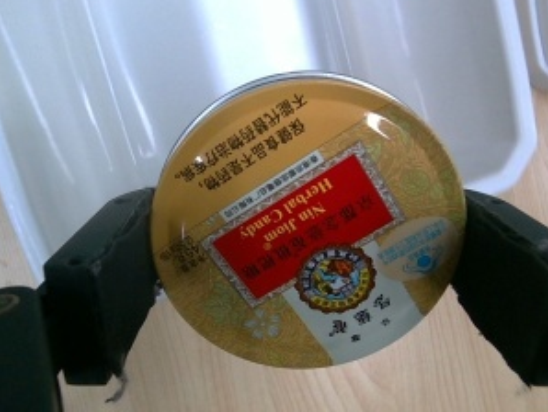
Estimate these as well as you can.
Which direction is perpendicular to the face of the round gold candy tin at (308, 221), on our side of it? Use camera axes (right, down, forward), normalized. (0.02, 0.30, -0.95)
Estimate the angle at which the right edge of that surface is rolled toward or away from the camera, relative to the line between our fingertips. 1 degree away.
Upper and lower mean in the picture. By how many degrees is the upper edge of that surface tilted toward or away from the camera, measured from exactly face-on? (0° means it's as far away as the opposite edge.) 20 degrees toward.
